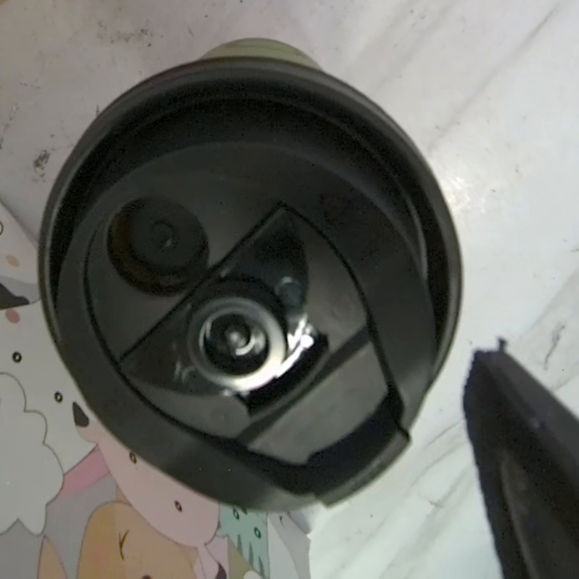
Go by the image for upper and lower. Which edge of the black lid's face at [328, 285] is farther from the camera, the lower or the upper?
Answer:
lower
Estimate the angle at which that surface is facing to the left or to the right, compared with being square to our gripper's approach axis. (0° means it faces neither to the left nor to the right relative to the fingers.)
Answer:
9 deg left
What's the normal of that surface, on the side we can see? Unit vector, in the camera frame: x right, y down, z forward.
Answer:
x=-0.05, y=0.52, z=-0.85
